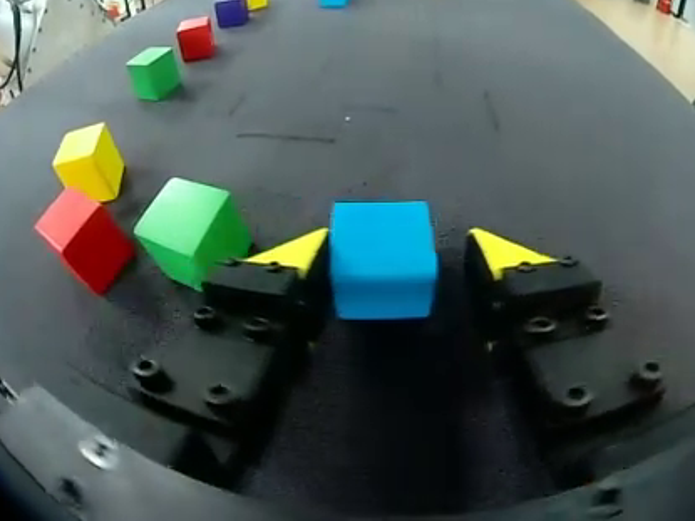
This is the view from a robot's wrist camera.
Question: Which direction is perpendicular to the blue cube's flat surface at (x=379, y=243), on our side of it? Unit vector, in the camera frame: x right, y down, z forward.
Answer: [-0.09, -0.58, -0.81]

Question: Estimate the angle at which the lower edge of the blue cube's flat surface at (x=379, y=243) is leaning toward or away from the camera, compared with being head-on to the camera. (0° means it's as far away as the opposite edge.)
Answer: toward the camera by 38°

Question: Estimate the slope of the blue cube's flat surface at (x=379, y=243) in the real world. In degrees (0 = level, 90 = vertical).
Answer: 4°

